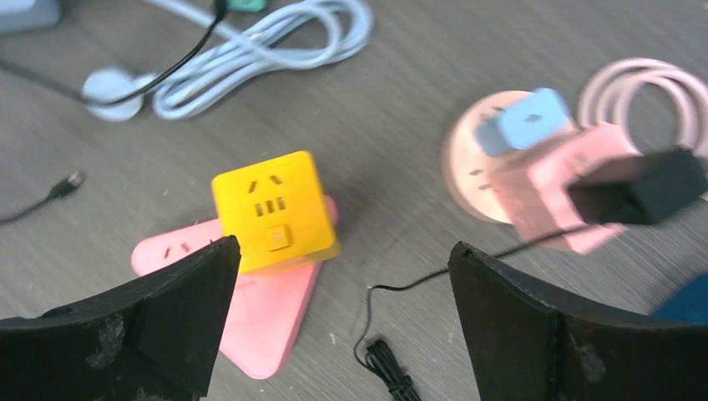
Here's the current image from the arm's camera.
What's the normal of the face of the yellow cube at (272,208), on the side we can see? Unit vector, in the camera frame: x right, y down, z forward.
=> (-0.02, -0.23, -0.97)
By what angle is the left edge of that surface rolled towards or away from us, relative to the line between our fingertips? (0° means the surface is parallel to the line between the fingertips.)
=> Away by 2°
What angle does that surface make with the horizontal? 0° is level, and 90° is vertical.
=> 12°
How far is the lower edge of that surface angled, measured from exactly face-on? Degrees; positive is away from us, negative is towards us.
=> -12
